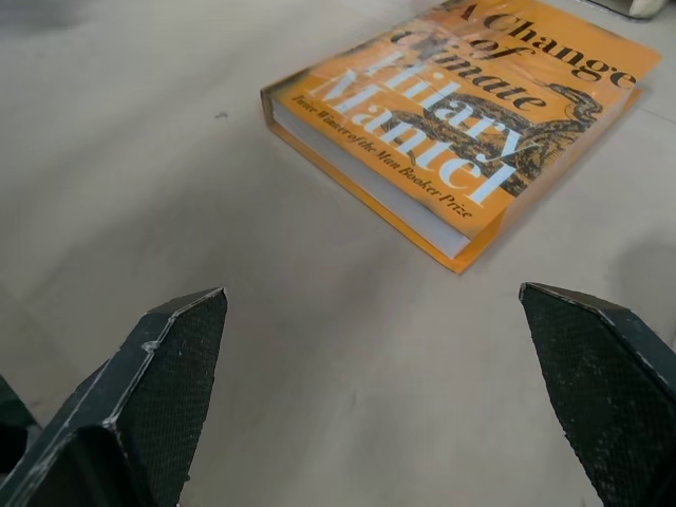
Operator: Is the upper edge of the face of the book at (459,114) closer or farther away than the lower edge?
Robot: farther away
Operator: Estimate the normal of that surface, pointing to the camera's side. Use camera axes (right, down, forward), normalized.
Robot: [0.03, -0.54, -0.84]
